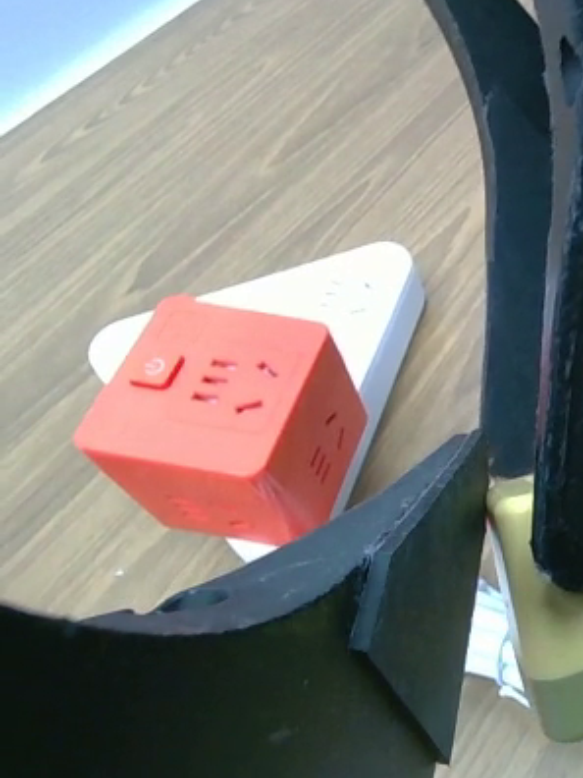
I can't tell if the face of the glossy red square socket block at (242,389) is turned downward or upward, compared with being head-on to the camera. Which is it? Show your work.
Normal (right, down, forward): x=-0.26, y=-0.54, z=-0.80
Result: up

